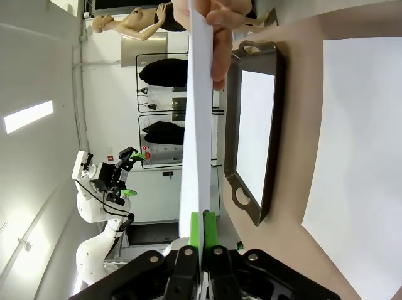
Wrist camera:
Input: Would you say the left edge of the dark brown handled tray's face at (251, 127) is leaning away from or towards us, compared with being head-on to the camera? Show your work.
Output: Normal (right, down, forward): (-0.98, 0.06, -0.19)
Result: Away from us.
